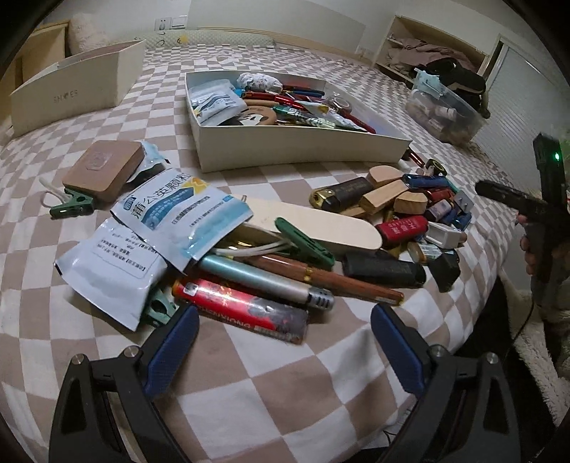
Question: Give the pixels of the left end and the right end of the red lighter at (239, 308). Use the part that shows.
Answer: (174, 281) and (306, 330)

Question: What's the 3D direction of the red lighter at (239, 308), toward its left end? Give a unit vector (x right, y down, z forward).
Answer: [-0.94, -0.35, -0.04]

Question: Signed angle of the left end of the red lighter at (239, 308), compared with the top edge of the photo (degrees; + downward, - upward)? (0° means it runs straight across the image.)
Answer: -20

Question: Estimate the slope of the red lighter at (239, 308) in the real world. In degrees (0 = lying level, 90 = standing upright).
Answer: 2°

